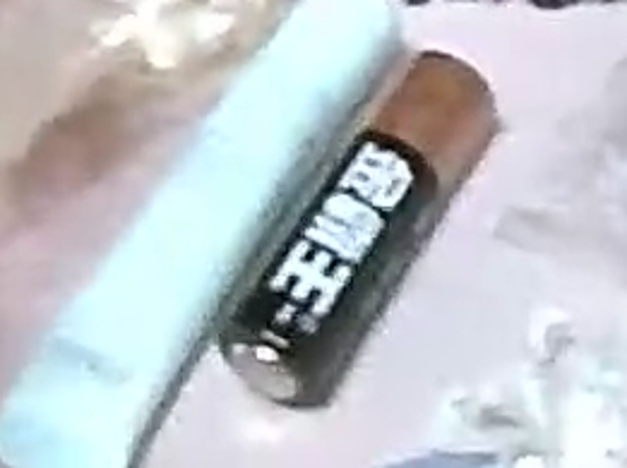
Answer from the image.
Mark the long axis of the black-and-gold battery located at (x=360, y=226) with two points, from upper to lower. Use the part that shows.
(x=470, y=65) and (x=256, y=390)
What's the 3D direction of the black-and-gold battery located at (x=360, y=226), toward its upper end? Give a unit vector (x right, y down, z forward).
(0.51, -0.70, 0.50)
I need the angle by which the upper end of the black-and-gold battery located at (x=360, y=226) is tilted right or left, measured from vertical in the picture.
33° right
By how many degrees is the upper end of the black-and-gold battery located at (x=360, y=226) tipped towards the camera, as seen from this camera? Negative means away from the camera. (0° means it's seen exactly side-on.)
-32
